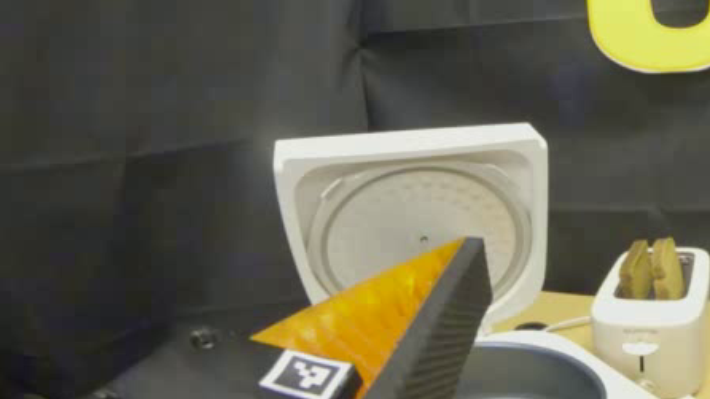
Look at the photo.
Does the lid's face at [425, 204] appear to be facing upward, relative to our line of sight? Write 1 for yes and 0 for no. 0
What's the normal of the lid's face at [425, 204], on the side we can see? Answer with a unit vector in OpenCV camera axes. (0.07, 0.54, -0.84)
